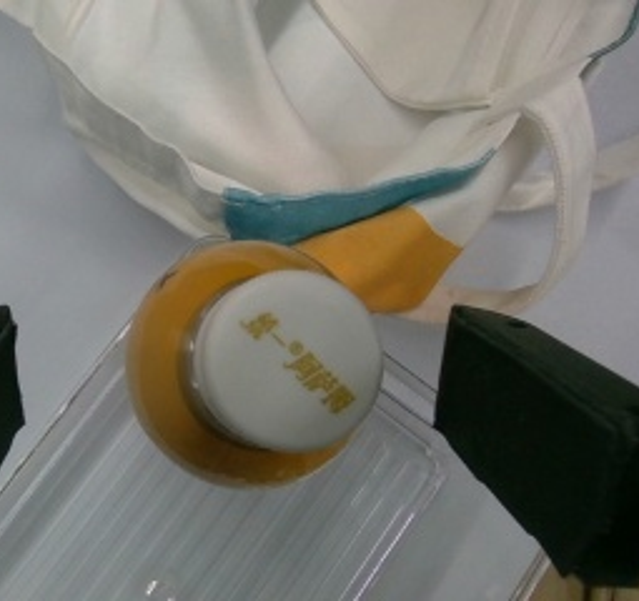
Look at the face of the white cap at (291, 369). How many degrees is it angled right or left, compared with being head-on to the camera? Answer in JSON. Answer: {"direction": "right", "degrees": 13}
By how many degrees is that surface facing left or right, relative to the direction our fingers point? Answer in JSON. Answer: {"direction": "right", "degrees": 1}
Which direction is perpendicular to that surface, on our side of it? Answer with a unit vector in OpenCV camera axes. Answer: [0.27, -0.11, -0.96]
